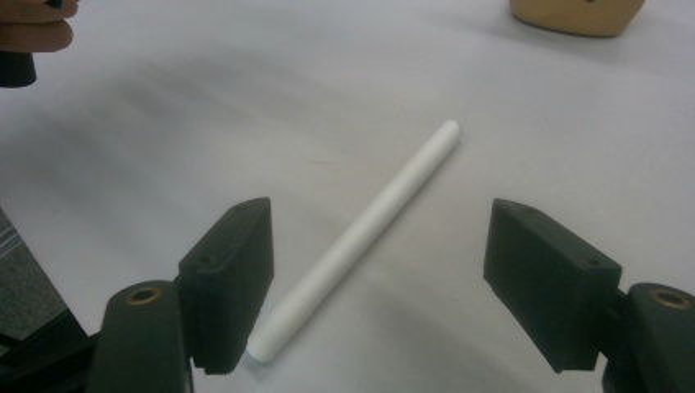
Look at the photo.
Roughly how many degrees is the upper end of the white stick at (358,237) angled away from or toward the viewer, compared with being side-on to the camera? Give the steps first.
Ends: upper (456,123); lower (254,357)
Axis, lower to upper (right, down, forward): (0.63, -0.67, 0.40)
Result: Away from the viewer by 23°.
